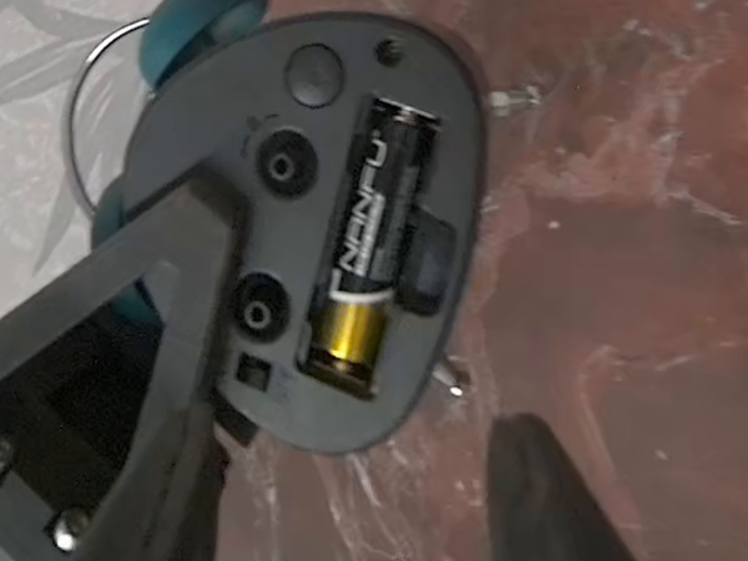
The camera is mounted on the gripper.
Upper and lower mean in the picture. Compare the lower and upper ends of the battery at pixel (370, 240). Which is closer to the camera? Upper
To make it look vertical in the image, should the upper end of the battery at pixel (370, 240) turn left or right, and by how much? Turn it 14° left
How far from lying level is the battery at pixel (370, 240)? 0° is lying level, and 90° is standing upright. 14°
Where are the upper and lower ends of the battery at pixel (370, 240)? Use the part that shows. (403, 105) and (334, 386)
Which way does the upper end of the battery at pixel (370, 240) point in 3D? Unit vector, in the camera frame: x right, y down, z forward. (0.26, -0.92, -0.30)
